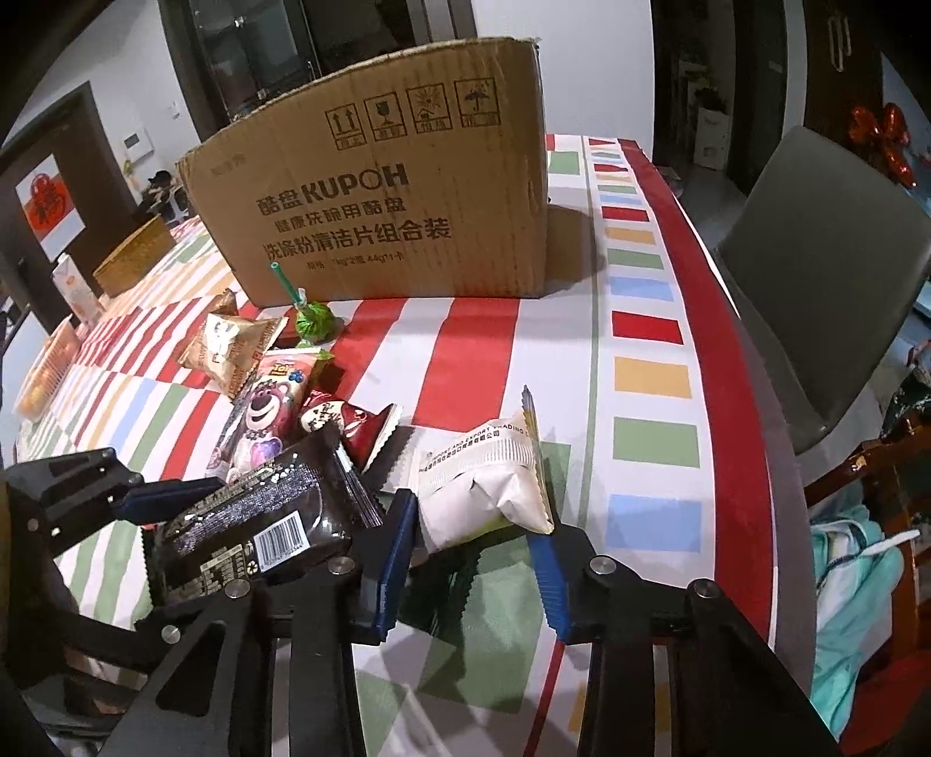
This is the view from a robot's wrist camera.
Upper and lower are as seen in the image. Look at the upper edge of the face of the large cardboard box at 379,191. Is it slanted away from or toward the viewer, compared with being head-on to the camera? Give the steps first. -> Normal (right, down, forward): x=-0.20, y=0.81, z=-0.56
Result: toward the viewer
